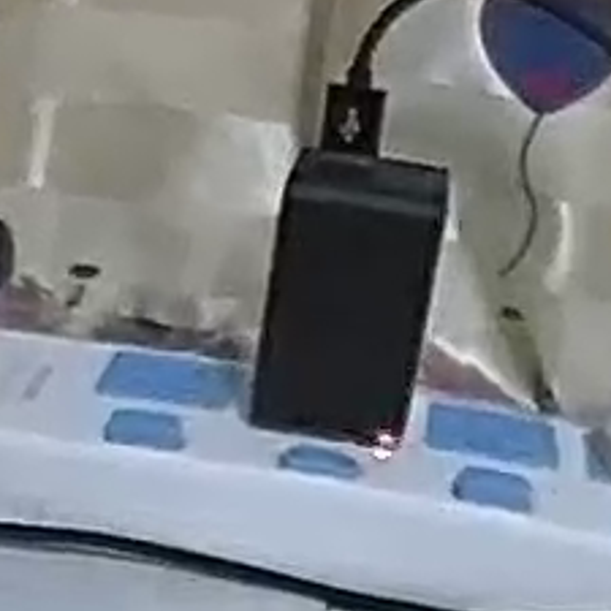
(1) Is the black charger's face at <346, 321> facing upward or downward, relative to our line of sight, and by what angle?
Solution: Down by 18°
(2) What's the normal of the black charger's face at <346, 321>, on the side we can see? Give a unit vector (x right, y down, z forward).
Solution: (-0.01, 0.30, -0.95)
